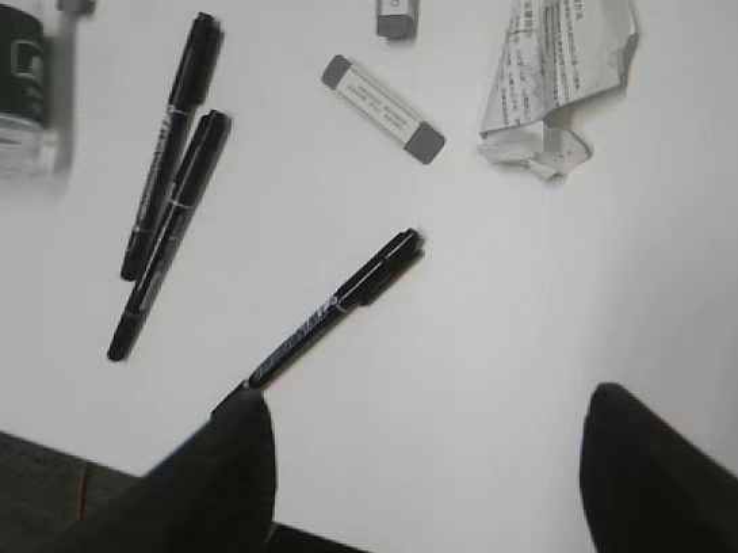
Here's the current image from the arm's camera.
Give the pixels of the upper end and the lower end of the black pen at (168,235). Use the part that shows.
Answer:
(219,112) and (115,361)
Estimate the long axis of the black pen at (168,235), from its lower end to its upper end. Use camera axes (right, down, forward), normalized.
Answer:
x=0.42, y=-0.90, z=-0.15
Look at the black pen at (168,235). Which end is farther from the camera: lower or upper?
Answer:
Lower
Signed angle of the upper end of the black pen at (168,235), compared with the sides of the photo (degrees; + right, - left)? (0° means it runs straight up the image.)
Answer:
23
